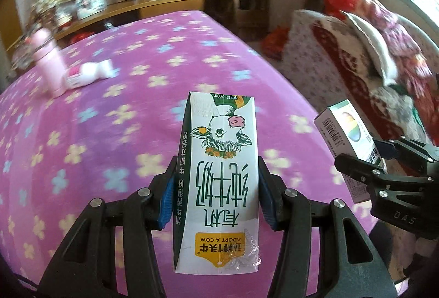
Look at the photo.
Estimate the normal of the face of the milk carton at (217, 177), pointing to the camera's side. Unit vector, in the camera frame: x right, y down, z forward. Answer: [0.12, -0.29, -0.95]
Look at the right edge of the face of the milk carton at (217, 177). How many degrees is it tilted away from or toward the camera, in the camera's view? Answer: 6° away.
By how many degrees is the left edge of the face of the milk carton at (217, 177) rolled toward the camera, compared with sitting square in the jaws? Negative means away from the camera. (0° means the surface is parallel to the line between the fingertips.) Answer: 5
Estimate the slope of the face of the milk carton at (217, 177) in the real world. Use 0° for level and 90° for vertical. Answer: 12°.
